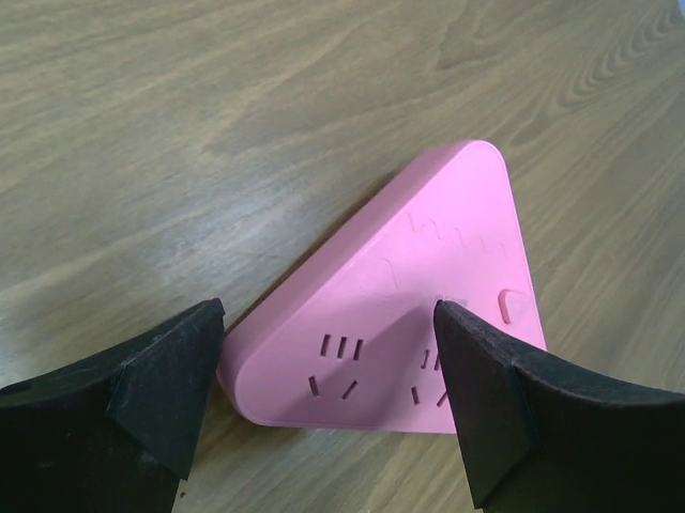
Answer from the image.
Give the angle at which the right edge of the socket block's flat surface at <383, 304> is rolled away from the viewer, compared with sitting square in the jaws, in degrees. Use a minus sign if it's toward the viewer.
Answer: 25
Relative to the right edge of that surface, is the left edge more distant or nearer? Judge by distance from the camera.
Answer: Nearer
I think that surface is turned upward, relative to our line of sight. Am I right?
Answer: Nope
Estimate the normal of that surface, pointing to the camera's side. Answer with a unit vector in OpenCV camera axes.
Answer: [0.41, 0.08, -0.91]
